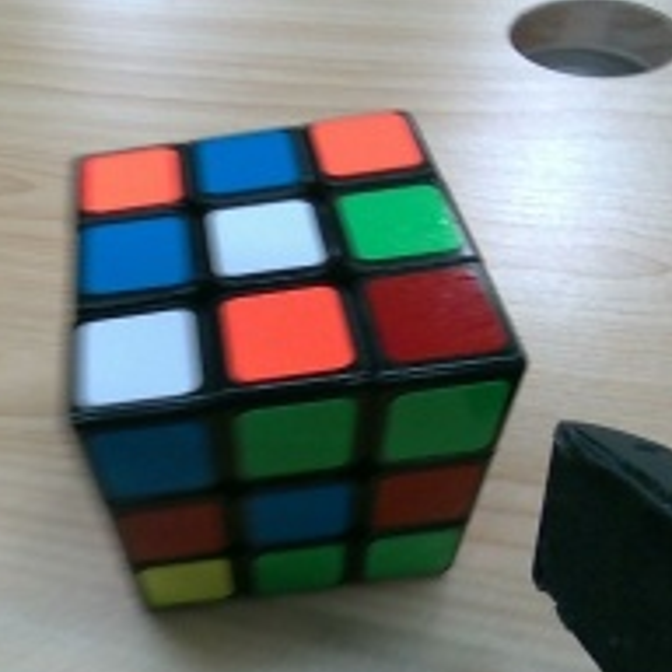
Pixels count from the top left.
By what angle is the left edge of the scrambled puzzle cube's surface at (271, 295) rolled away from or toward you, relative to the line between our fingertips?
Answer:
7 deg away
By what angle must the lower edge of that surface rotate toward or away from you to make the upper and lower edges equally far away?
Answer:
turn it 42 deg away from me
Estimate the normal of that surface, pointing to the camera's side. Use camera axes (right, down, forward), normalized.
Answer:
x=0.04, y=-0.64, z=-0.77
